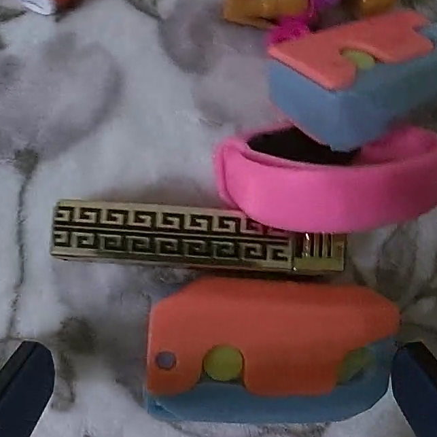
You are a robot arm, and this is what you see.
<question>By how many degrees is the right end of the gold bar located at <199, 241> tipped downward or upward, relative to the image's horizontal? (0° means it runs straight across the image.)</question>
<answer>6° downward</answer>
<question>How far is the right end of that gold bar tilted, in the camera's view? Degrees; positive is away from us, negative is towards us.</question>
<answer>3</answer>
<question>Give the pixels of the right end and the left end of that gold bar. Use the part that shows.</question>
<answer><347, 257> and <51, 224></answer>
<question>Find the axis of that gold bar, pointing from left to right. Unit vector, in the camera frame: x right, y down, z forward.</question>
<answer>x=0.99, y=0.12, z=0.08</answer>
